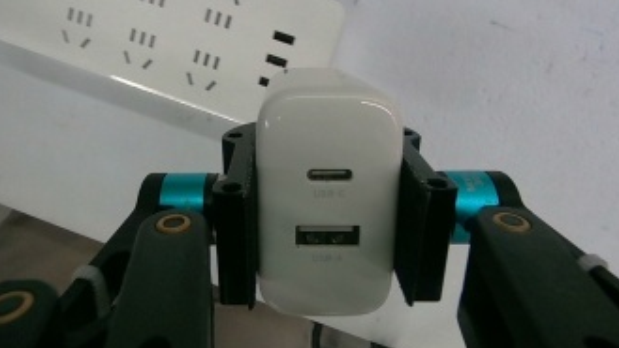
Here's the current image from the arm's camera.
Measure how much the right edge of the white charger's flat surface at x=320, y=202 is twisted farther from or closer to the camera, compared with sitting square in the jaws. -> 1° closer to the camera.
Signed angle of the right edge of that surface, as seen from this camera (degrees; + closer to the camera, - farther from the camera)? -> -6
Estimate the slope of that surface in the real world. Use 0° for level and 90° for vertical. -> 7°.
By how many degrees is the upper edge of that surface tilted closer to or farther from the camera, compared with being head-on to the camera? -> 24° closer to the camera.
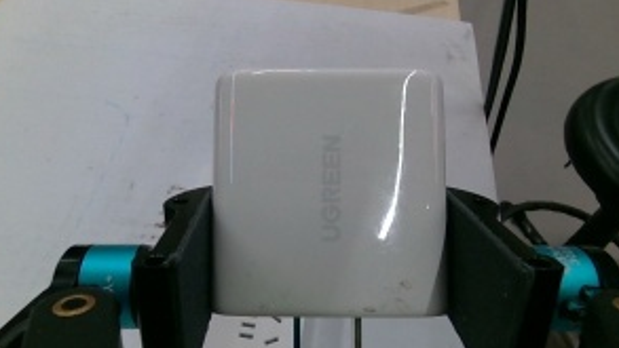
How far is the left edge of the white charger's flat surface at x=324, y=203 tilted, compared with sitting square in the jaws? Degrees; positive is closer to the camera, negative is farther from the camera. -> -1
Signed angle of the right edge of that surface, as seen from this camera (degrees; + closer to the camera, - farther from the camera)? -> -3
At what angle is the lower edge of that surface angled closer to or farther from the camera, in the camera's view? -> 1° closer to the camera.
